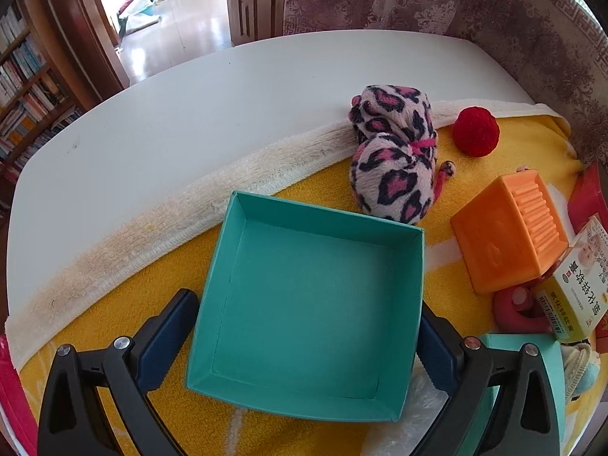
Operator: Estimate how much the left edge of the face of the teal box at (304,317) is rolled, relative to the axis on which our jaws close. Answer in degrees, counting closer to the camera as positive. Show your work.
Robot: Normal (right, down, forward): [0.08, -0.32, -0.94]
Line between the fingertips: [1.00, 0.01, 0.04]
Result: 2
